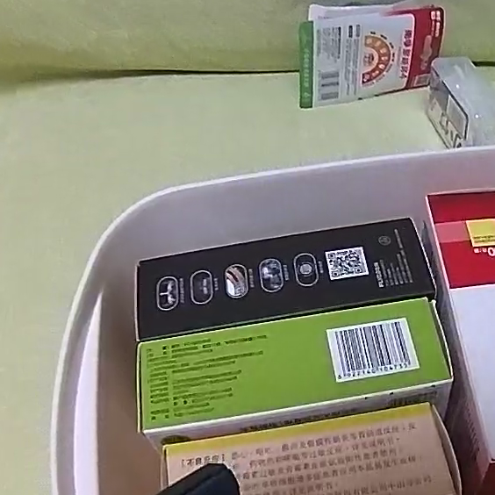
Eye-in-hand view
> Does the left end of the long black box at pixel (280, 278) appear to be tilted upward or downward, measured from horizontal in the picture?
Downward
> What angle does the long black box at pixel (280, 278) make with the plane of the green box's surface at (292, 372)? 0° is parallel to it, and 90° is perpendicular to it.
0°
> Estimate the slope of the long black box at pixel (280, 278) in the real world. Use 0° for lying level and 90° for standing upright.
0°
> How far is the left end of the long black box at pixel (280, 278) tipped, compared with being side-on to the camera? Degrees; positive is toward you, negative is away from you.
-1
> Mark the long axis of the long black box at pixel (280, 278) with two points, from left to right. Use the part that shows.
(131, 304) and (430, 254)
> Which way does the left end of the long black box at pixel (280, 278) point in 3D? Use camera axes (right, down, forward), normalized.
x=-0.99, y=0.16, z=0.05
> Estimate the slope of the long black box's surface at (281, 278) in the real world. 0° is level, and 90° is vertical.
1°
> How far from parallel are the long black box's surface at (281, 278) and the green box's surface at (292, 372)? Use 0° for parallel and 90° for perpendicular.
2°
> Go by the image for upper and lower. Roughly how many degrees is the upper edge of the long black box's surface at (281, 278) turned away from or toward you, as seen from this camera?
Away from me by 39°
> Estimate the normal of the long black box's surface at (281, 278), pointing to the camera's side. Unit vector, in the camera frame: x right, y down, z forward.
x=-0.14, y=-0.66, z=-0.74
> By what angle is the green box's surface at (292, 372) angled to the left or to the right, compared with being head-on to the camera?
To the left by 6°
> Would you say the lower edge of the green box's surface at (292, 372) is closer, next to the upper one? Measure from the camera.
Yep
